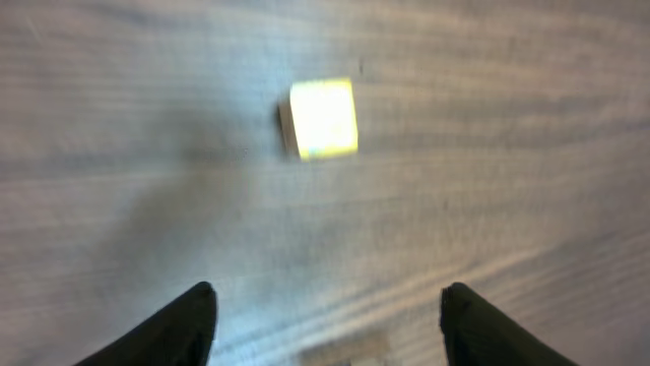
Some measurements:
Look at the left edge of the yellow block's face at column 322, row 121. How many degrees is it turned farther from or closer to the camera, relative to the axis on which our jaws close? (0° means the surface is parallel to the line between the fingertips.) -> 17 deg closer to the camera.
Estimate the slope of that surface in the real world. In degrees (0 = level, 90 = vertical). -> 1 deg.
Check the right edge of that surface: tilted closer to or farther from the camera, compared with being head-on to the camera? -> Farther from the camera.
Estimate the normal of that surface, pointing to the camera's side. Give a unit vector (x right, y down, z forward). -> (0.29, 0.12, -0.95)
